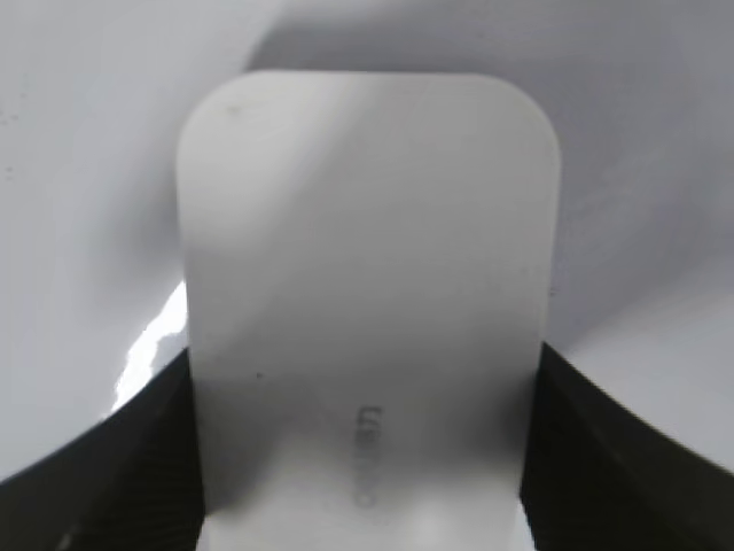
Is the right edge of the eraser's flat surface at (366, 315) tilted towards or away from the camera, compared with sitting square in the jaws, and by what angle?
1° towards
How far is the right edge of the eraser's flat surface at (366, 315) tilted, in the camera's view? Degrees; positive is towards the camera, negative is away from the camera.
-1
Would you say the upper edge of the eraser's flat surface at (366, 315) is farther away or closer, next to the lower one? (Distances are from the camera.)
Closer
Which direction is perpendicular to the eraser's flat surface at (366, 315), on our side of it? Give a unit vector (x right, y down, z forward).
x=0.01, y=0.29, z=-0.96
